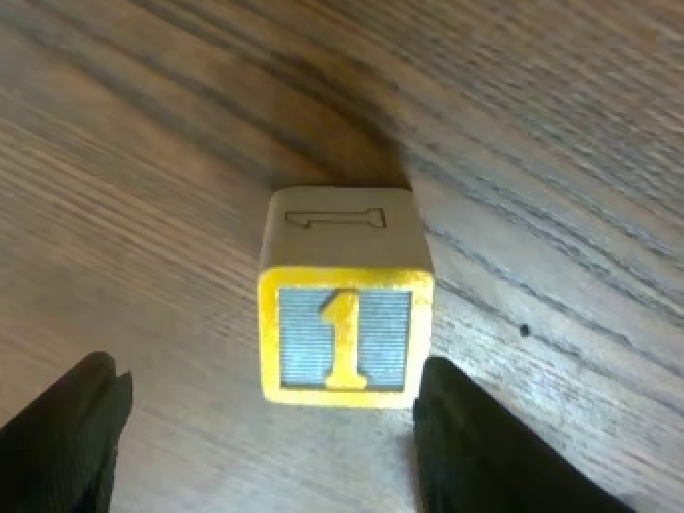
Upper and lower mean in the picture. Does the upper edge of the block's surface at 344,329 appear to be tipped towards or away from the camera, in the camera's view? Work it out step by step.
Normal (right, down, forward): (0.02, 0.49, -0.87)
Result: Towards
